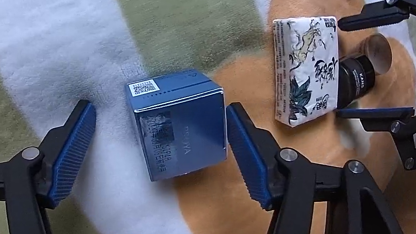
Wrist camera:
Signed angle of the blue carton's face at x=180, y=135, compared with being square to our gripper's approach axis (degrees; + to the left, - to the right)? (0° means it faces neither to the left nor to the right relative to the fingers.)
-13
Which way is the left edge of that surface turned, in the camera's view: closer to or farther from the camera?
closer to the camera
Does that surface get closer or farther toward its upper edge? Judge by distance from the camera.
closer
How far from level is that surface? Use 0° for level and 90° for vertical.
24°
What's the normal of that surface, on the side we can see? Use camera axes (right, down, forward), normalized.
x=0.41, y=0.39, z=-0.83
